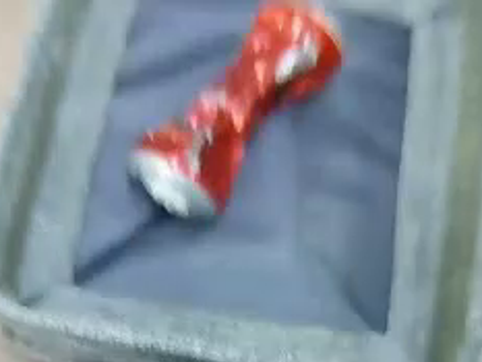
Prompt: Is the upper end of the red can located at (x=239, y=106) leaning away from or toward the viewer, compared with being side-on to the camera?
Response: Away from the viewer

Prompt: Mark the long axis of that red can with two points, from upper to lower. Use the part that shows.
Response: (x=327, y=16) and (x=154, y=200)

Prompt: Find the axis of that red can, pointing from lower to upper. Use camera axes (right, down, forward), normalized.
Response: [0.57, -0.68, 0.47]

